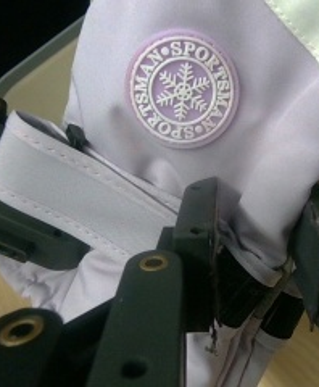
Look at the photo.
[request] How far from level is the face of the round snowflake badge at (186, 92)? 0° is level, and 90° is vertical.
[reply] 53°.
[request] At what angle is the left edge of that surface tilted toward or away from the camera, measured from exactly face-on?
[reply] 12° away.
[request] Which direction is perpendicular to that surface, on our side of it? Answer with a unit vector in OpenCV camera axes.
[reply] [-0.27, 0.36, -0.90]
